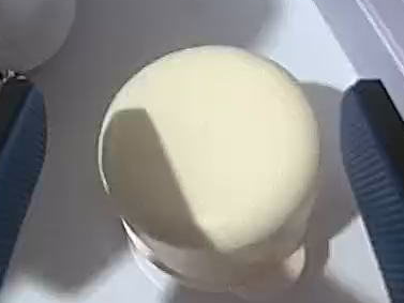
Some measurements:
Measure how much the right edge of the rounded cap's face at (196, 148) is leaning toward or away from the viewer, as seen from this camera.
10 deg toward

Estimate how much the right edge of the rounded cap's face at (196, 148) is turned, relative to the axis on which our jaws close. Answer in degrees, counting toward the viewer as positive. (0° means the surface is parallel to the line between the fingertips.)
10

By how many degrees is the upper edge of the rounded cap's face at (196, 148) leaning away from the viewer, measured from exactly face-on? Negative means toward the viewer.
20

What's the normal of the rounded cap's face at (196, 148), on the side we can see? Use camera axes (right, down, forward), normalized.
(-0.15, -0.34, -0.93)

